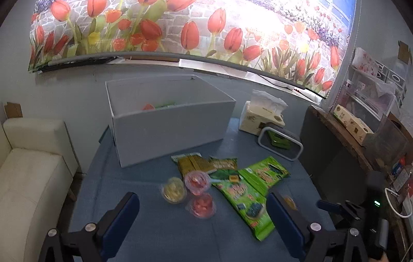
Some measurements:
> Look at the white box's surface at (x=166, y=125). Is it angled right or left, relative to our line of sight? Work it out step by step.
Normal (right, down, forward): x=0.57, y=0.56, z=-0.60
Result: Right.
